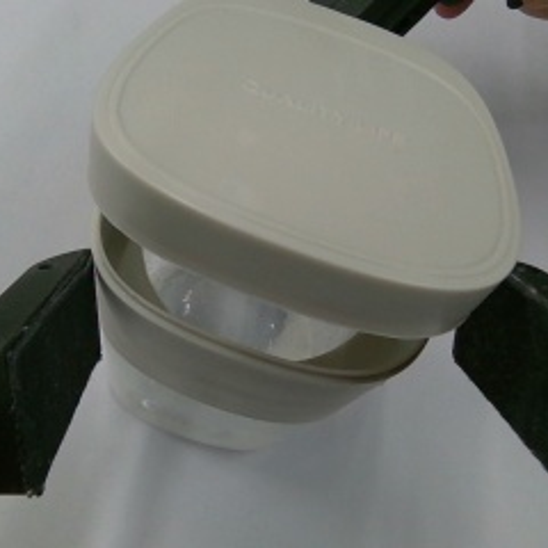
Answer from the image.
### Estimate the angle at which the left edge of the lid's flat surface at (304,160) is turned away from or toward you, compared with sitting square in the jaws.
Toward by 12°

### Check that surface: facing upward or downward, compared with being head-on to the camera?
Up

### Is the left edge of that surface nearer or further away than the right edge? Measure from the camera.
Nearer

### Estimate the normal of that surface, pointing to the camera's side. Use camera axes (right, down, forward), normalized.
(0.28, -0.53, -0.80)

